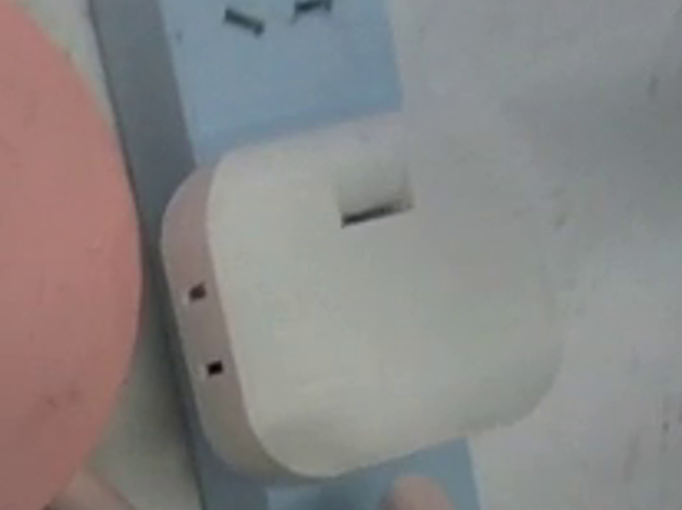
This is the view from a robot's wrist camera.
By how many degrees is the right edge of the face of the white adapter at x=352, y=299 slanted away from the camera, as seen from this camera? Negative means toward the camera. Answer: 34
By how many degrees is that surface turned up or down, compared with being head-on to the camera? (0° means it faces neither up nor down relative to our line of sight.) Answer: Up by 11 degrees.
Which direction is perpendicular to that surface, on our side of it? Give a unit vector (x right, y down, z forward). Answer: x=0.54, y=-0.19, z=-0.82
